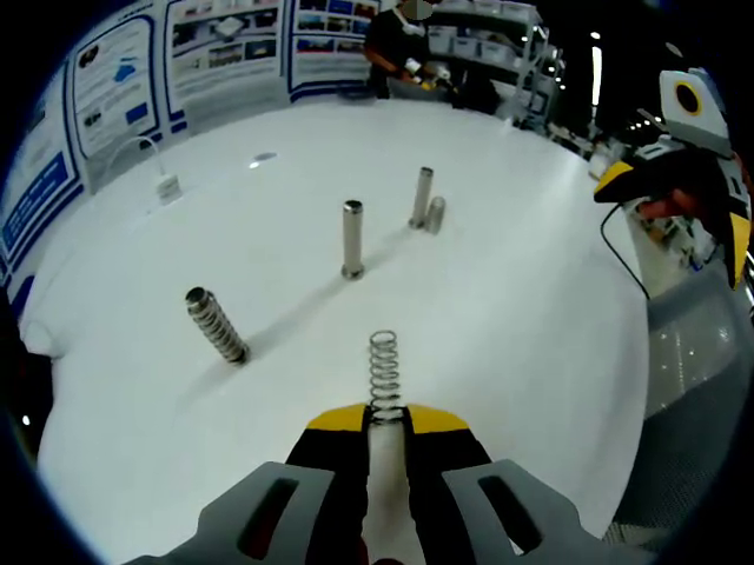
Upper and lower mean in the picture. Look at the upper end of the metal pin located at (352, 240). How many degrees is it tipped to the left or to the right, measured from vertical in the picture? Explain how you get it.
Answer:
Ends: upper (352, 200); lower (353, 279)
Result: 0 degrees
